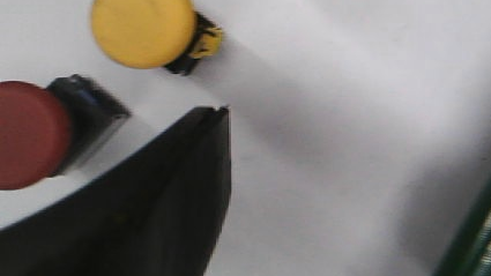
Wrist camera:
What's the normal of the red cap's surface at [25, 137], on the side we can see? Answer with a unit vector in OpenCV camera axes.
(-0.07, 0.05, -1.00)
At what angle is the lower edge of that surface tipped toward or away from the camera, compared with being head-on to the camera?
2 degrees away
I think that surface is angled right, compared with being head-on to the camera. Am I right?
no
